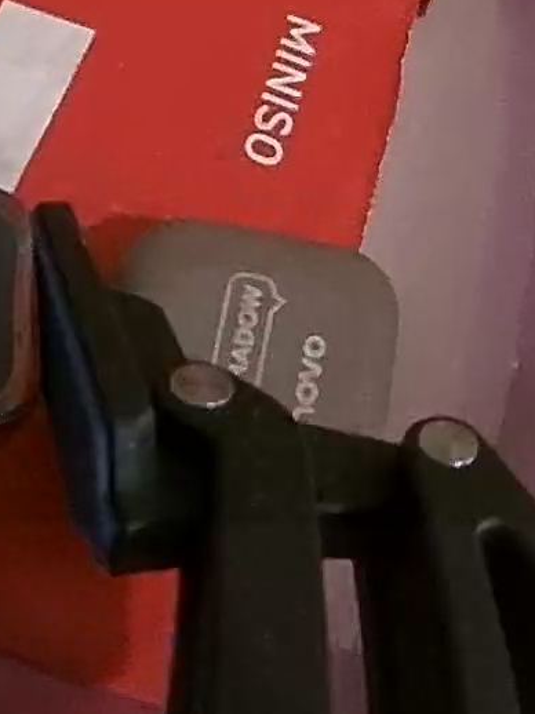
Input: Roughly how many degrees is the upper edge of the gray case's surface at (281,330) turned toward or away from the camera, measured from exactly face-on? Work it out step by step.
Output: Normal (right, down, forward): [0.30, -0.18, -0.94]
Result: away by 13°
